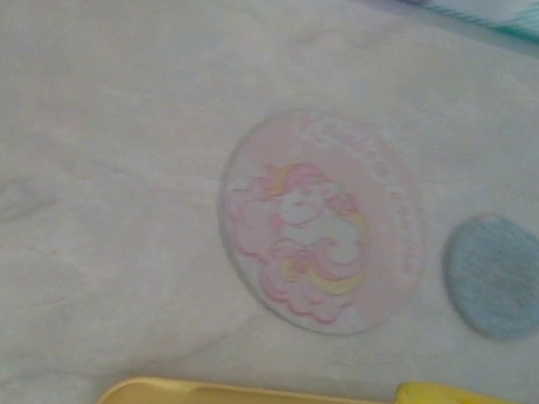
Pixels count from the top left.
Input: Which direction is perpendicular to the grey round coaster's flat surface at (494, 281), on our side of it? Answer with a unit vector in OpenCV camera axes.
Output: x=0.43, y=-0.26, z=-0.86
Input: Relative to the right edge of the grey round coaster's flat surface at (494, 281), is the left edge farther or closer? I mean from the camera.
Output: closer
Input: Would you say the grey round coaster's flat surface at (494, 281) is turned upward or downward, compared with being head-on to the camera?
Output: up
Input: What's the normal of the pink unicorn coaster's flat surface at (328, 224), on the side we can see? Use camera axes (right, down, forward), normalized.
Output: x=0.44, y=-0.25, z=-0.86
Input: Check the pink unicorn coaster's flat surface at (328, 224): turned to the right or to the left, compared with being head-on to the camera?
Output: right
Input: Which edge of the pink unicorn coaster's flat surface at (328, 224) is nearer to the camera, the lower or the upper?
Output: lower
